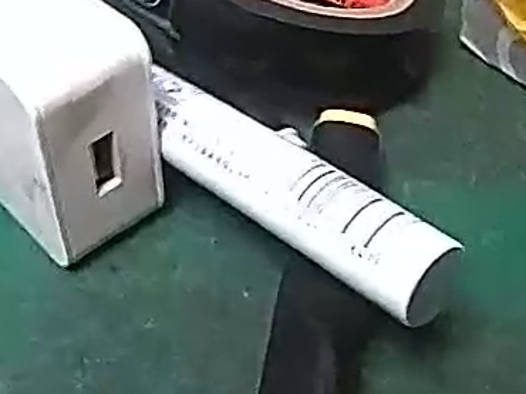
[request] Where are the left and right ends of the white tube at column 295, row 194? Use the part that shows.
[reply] column 139, row 92 and column 449, row 302
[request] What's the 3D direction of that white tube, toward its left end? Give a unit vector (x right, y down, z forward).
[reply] x=-0.66, y=-0.46, z=0.60
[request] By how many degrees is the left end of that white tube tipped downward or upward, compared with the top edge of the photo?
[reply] Up by 34°.
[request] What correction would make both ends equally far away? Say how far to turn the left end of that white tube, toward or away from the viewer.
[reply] Turn it toward the viewer by 37°.
